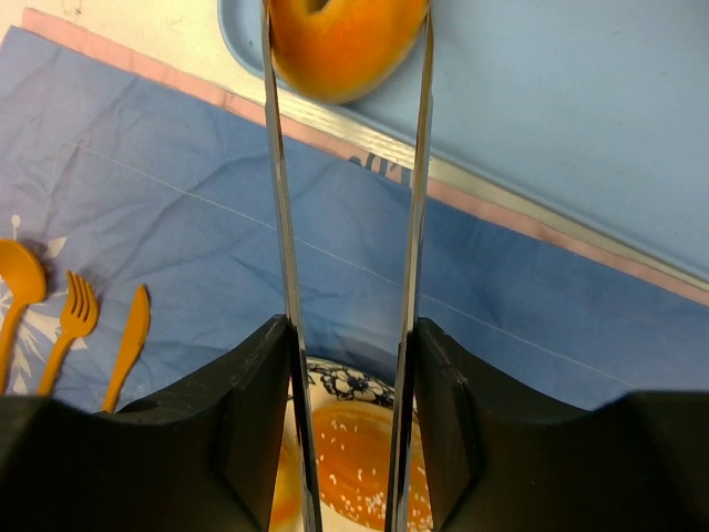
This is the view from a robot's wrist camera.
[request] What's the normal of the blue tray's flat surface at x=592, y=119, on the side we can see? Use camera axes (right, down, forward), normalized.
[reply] x=-0.19, y=0.17, z=-0.97
